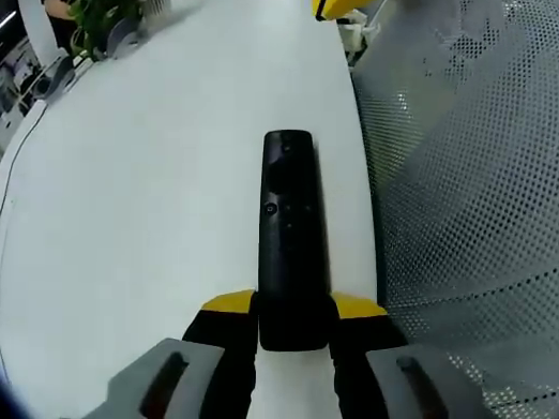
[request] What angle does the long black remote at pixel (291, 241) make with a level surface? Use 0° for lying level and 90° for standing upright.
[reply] 1°
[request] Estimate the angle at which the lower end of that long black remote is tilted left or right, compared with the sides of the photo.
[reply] right by 2°
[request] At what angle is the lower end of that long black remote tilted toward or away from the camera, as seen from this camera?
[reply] toward by 19°
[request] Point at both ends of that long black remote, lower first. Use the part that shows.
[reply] (296, 351) and (288, 130)
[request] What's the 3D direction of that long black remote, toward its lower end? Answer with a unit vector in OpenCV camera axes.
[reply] [0.01, 0.92, -0.39]
